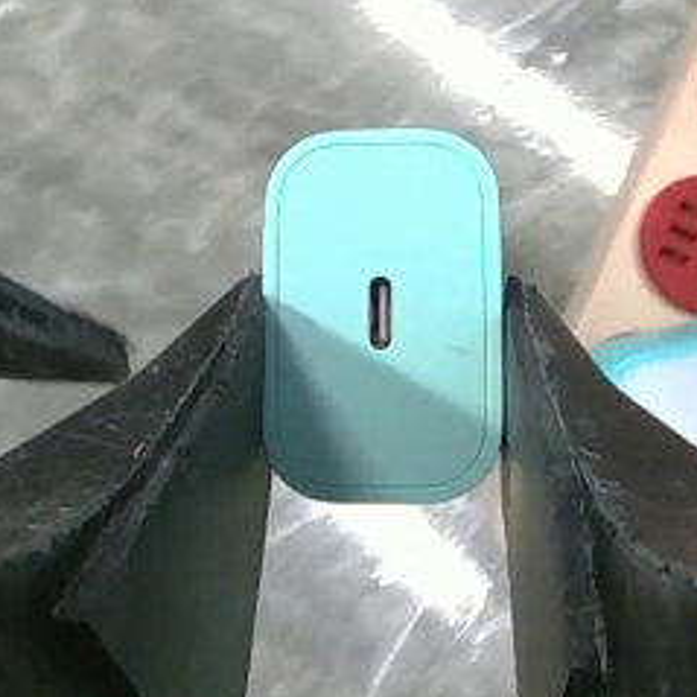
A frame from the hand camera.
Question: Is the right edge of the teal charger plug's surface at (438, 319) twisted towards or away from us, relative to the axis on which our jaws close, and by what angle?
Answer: Towards by 4 deg.

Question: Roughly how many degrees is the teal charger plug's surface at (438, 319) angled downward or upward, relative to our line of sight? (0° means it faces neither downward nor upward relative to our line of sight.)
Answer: Up by 1 deg.

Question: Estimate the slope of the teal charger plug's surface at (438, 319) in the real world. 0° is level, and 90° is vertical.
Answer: 14 deg.

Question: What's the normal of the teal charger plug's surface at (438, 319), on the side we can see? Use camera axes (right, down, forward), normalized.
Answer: x=-0.15, y=0.00, z=-0.99

